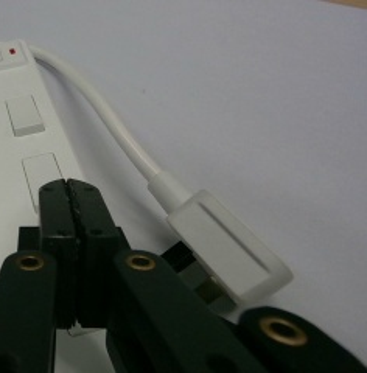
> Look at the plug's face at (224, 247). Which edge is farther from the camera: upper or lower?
upper
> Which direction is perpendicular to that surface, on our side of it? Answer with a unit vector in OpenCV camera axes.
(-0.15, -0.34, -0.93)
